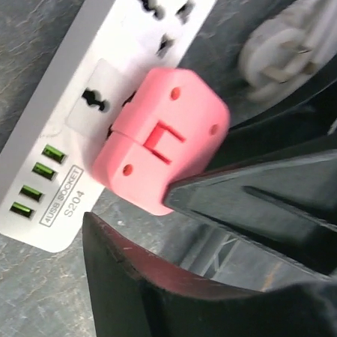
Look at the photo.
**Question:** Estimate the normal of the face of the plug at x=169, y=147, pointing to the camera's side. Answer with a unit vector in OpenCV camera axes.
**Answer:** [0.63, 0.27, -0.73]

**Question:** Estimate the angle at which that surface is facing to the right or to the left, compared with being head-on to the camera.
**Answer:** right by 41°

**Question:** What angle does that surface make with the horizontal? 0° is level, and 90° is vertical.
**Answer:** 2°

